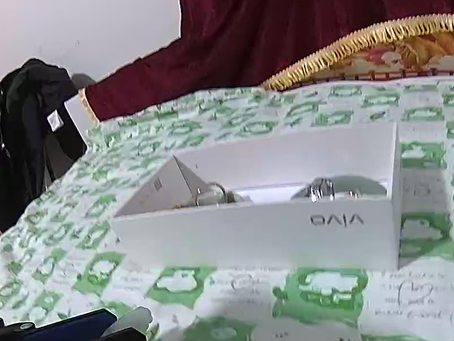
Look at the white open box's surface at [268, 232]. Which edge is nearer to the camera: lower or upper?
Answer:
Upper
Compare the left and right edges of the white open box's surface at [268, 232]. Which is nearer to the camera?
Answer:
Right
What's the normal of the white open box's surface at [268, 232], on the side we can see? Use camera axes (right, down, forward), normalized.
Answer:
(-0.40, 0.49, -0.77)
